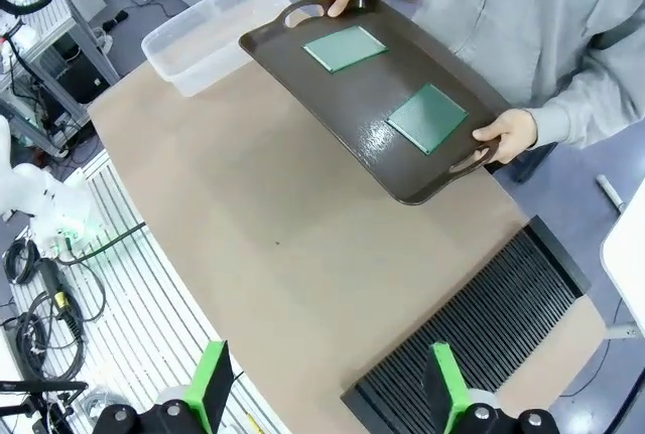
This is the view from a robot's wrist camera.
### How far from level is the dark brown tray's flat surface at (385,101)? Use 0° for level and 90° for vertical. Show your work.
Normal (right, down, forward): x=0.06, y=-0.37, z=-0.93
Up: x=-0.05, y=-0.32, z=-0.95
Result: 7 degrees

